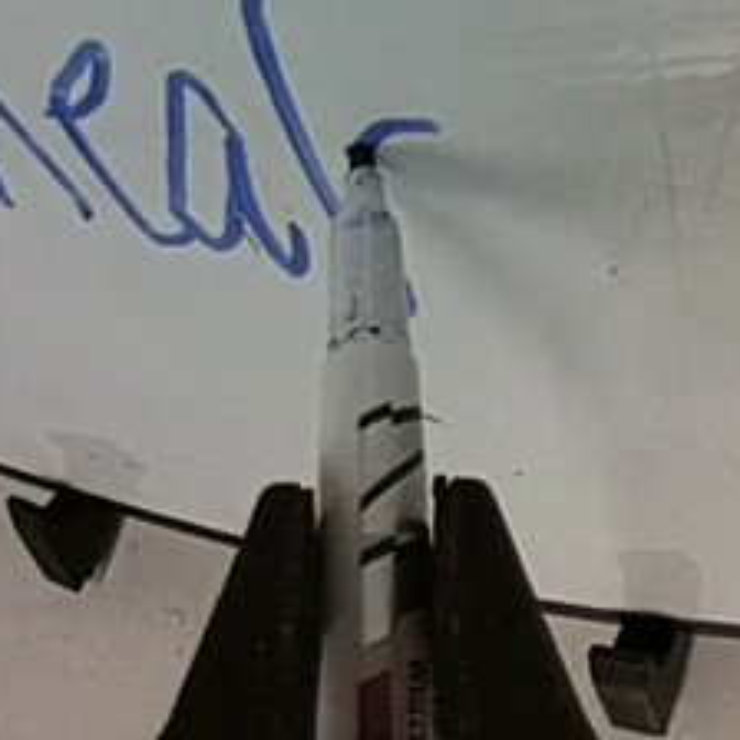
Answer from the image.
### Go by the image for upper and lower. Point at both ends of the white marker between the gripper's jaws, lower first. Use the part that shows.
(378,739) and (364,143)

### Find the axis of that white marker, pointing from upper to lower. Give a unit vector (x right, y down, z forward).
(0.01, 0.66, -0.75)

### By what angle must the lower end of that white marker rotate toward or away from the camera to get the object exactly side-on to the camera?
Turn it 49° away from the camera.

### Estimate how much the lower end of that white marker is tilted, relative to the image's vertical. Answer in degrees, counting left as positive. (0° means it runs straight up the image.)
-1

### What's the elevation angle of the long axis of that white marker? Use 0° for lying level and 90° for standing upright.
27°.

